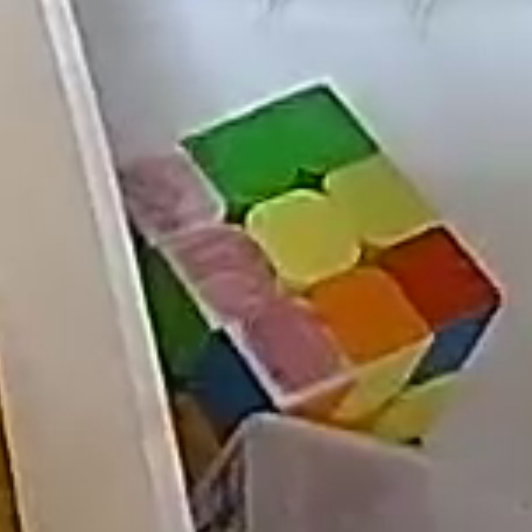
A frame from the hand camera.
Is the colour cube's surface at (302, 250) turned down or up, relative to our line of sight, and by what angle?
Up by 41 degrees
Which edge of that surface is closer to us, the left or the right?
Left
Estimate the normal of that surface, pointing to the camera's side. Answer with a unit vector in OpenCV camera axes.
[0.32, -0.61, -0.72]
